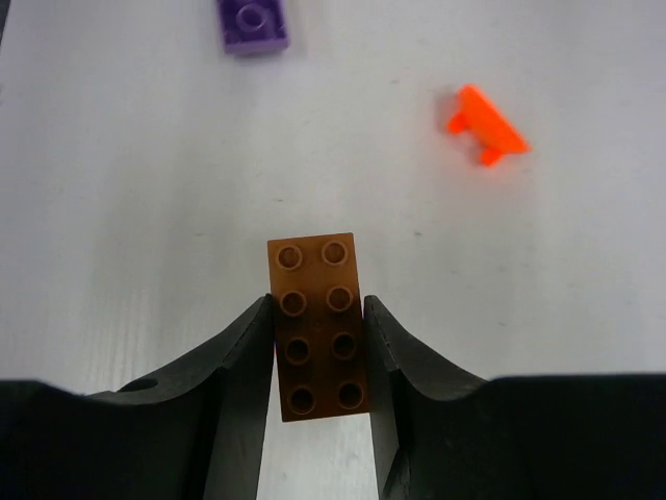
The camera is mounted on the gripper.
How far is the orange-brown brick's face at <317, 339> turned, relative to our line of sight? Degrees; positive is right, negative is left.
-2
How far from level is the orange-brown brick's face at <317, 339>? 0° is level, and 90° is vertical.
7 degrees
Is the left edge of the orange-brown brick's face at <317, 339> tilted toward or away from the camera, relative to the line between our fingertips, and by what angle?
1 degree toward the camera
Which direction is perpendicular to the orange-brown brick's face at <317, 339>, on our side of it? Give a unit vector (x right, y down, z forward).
x=0.00, y=-0.14, z=-0.99
